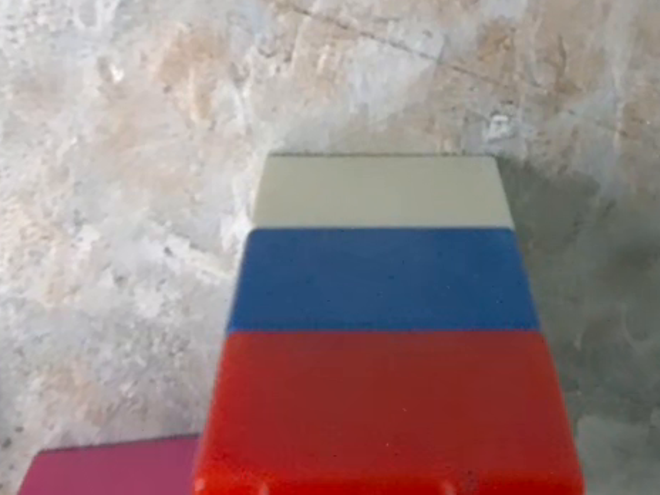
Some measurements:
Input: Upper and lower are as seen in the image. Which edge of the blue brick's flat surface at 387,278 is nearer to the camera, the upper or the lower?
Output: the lower edge
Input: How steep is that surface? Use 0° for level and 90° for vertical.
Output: 89 deg
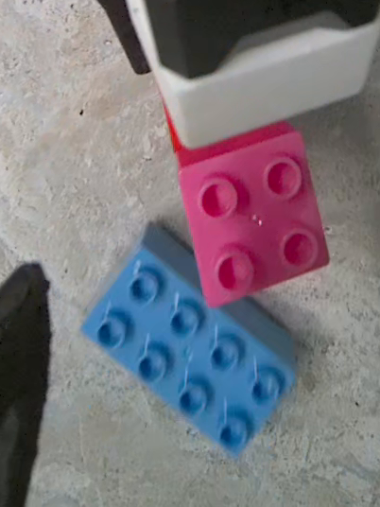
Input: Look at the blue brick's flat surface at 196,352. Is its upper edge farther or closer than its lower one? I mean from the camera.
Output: closer
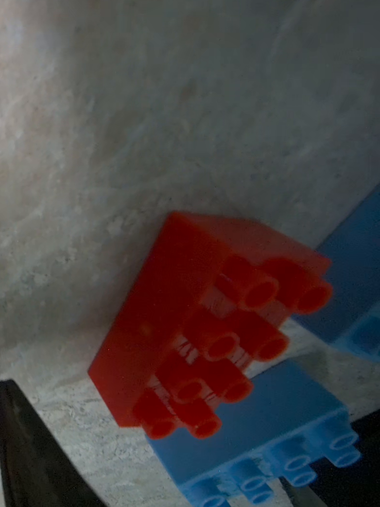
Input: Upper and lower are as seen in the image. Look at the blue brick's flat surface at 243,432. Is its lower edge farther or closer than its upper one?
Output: closer
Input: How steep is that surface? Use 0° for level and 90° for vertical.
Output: 88 deg
